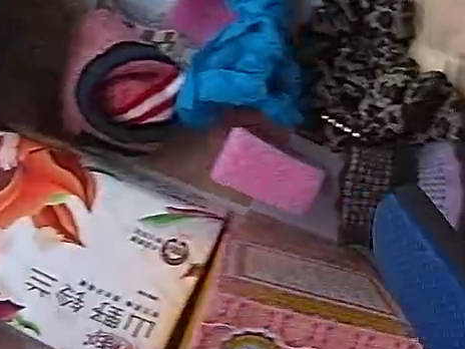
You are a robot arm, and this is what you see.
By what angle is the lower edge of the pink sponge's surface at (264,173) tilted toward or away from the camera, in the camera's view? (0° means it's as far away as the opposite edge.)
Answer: away from the camera by 7°
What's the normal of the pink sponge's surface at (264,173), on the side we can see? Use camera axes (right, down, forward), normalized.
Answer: (-0.04, 0.13, -0.99)
